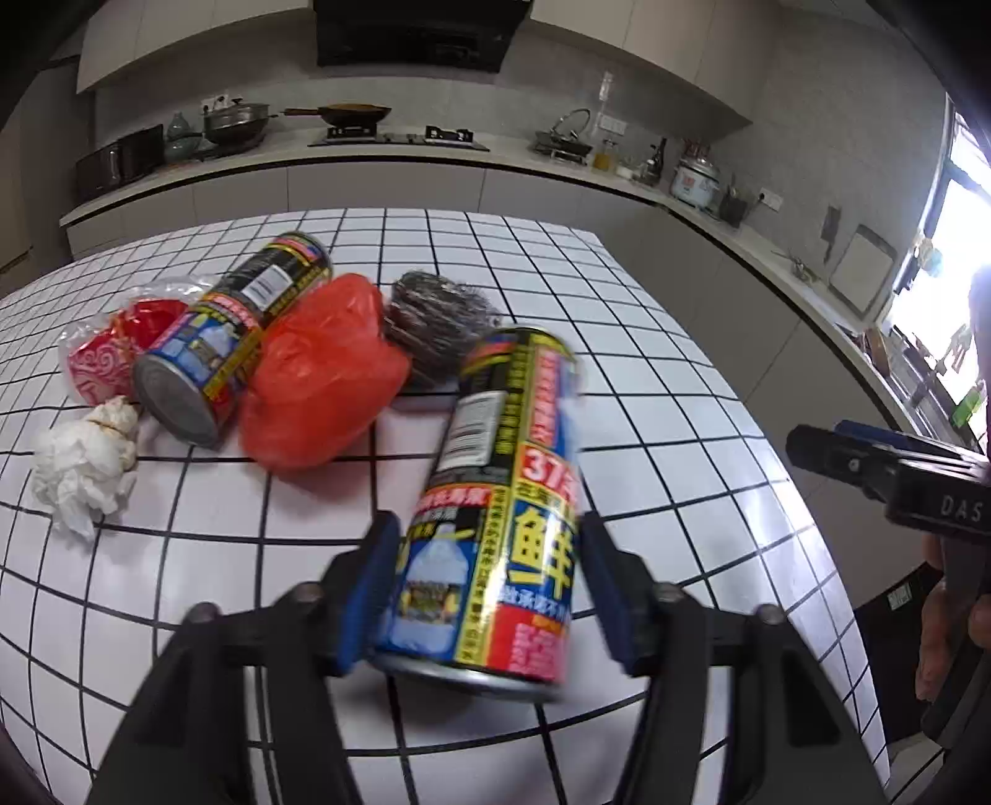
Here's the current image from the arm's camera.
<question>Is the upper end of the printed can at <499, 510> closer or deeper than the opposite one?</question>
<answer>deeper</answer>
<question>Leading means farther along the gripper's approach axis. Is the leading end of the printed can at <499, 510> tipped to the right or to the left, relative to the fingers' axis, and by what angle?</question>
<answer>13° right</answer>
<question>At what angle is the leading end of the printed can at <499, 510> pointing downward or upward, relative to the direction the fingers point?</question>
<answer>32° up</answer>
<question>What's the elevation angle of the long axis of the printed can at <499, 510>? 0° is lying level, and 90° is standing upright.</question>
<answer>2°</answer>
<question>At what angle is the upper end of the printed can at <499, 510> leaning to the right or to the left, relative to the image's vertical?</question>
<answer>11° right</answer>
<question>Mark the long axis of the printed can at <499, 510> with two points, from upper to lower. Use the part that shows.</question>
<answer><532, 327> and <461, 689></answer>
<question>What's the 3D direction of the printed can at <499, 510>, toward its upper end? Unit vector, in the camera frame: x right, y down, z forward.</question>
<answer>x=0.17, y=-0.69, z=0.71</answer>
